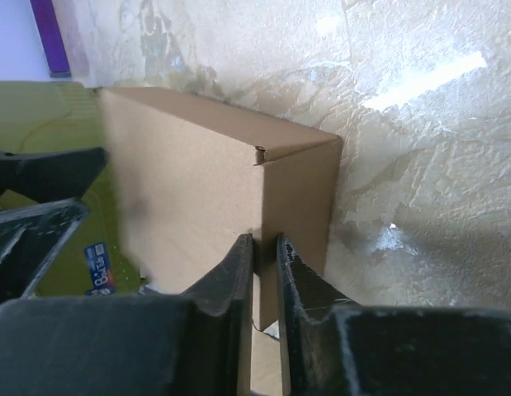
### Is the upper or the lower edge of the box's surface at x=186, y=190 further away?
the lower edge

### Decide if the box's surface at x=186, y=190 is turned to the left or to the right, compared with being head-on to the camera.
to the left

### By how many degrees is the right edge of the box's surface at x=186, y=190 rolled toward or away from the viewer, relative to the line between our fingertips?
toward the viewer by 47 degrees

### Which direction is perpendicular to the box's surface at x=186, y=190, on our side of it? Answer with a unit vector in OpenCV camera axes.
(-0.76, 0.24, -0.60)

